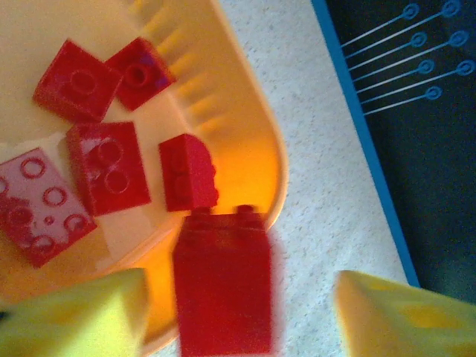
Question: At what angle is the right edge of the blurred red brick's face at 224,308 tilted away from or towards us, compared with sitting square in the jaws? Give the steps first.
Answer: Normal (right, down, forward): [0.01, 0.04, -1.00]
Line between the fingertips: [1.00, 0.00, -0.02]
Result: Away from us by 2 degrees

